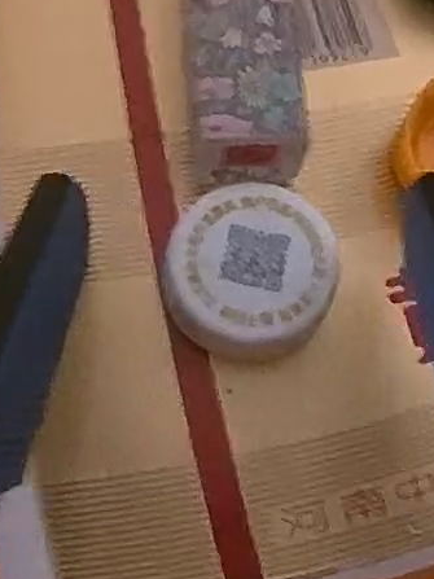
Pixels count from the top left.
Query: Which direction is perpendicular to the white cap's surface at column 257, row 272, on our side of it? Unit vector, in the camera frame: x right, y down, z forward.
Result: [0.06, -0.25, -0.97]
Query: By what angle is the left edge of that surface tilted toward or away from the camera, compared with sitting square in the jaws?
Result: Toward by 5 degrees.
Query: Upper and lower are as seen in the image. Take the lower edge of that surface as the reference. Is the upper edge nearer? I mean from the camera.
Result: No.
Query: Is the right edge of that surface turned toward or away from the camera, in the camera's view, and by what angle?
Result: Away by 6 degrees.
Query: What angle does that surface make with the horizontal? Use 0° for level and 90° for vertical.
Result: 4 degrees.
